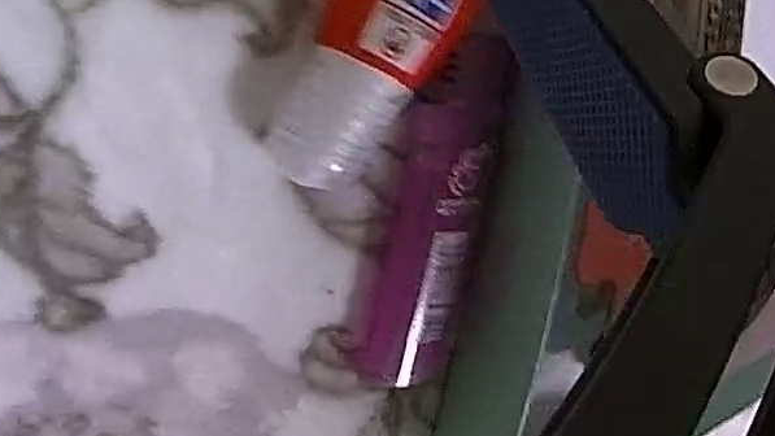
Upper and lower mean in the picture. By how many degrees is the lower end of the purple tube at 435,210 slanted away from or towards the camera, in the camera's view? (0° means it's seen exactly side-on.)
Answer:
Away from the camera by 16 deg
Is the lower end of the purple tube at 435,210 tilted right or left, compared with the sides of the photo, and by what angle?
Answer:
Left by 14 deg
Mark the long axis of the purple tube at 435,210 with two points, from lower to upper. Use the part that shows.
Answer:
384,384 and 472,31
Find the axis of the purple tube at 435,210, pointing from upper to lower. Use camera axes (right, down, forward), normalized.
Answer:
x=-0.18, y=0.94, z=0.29
